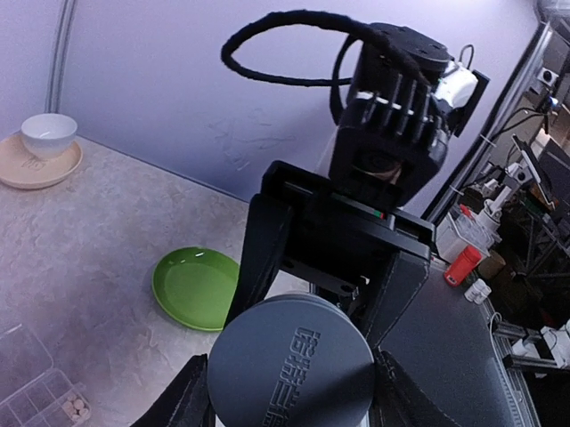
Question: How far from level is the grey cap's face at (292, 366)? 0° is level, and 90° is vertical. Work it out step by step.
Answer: Normal (right, down, forward): (0.01, -0.31, -0.95)
Up: (0.38, -0.77, -0.51)
Result: 43 degrees

